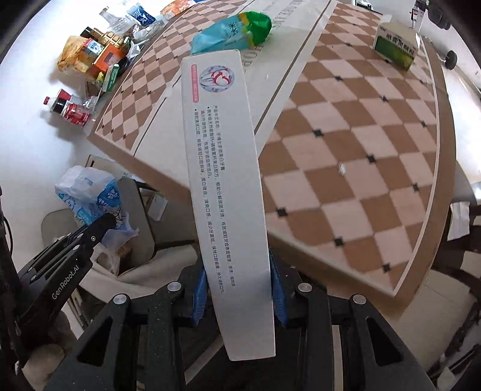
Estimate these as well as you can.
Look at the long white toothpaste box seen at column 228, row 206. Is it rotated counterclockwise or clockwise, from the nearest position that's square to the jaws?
counterclockwise
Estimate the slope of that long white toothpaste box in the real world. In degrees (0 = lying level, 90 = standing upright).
11 degrees
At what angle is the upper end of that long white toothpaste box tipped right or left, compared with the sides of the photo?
left by 9 degrees
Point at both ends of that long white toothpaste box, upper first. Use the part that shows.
column 207, row 52 and column 255, row 359
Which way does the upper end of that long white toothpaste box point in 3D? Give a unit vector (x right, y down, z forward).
[-0.15, -0.99, 0.00]
